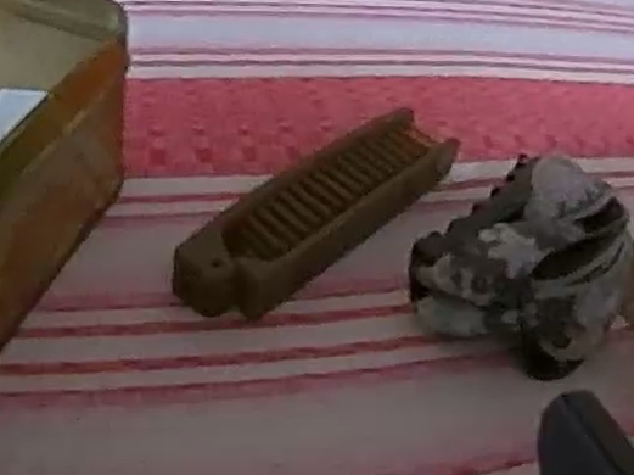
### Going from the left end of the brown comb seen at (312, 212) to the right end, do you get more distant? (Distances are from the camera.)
yes

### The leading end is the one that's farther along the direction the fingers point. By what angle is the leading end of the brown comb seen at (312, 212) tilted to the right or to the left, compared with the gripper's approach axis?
45 degrees right

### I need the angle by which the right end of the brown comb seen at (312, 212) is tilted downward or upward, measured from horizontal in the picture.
35 degrees up

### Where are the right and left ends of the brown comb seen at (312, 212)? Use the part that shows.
(441, 120) and (181, 303)

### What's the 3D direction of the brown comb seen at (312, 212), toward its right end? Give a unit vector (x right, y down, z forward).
[0.63, -0.46, 0.63]

